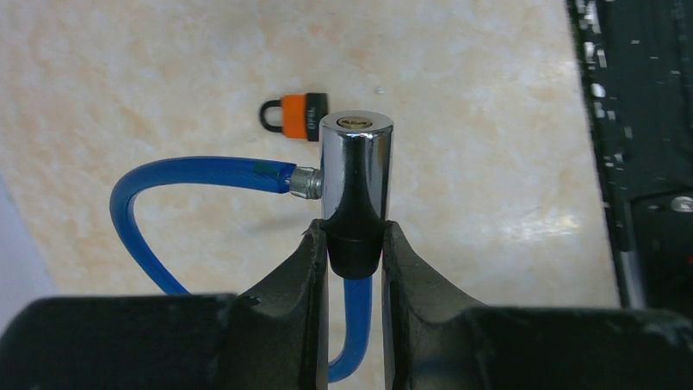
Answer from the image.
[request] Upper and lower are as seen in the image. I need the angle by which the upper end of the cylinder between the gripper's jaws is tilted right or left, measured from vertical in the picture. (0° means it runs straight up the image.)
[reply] 2° right
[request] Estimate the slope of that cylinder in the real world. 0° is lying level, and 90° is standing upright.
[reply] 8°
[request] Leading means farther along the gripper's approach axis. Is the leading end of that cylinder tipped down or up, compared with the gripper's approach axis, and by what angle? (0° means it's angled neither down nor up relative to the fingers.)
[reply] 64° up
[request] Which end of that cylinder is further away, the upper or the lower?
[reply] lower
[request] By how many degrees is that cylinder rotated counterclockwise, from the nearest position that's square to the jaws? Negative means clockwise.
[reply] -2
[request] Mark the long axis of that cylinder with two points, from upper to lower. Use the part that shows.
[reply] <360, 110> and <354, 278>
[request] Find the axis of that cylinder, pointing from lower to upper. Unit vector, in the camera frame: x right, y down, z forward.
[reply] [0.02, -0.90, -0.43]
